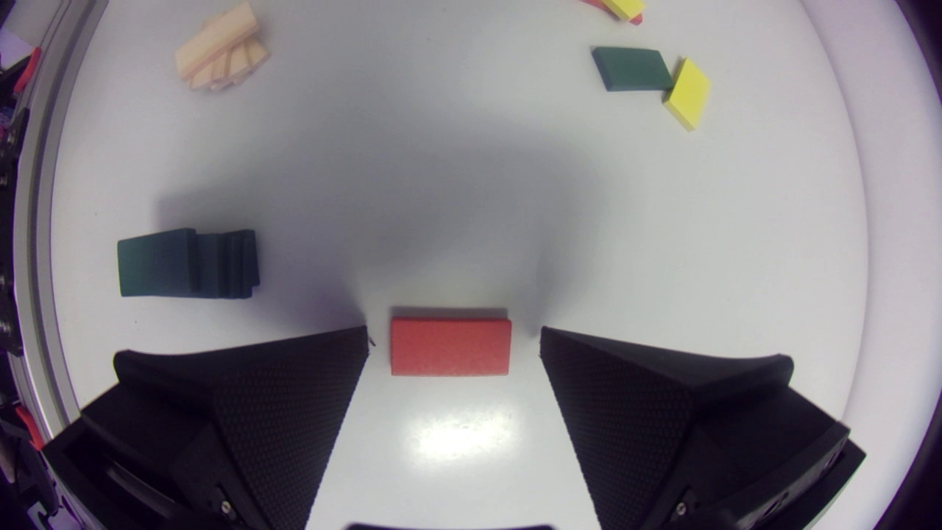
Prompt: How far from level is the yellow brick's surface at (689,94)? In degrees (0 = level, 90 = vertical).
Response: 1 degree

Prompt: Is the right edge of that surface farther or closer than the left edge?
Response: farther

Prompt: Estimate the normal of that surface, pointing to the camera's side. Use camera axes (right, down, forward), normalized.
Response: [0.14, 0.03, -0.99]

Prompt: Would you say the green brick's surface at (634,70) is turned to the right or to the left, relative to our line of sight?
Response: to the right

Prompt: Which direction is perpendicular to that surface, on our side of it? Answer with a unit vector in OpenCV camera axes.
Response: [0.14, 0.05, -0.99]

